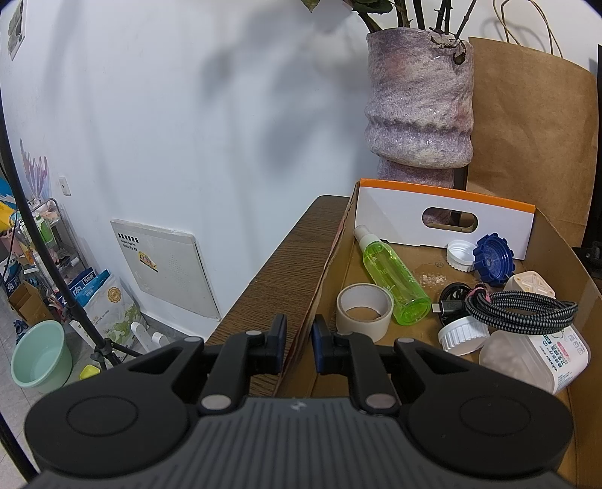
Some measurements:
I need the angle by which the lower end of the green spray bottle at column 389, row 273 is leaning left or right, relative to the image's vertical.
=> Right by 35°.
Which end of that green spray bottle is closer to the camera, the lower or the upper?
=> Lower.
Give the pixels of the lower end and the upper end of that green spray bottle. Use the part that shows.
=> column 420, row 319 and column 356, row 226
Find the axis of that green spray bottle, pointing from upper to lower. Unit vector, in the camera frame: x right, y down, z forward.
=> (0.22, 0.56, -0.80)
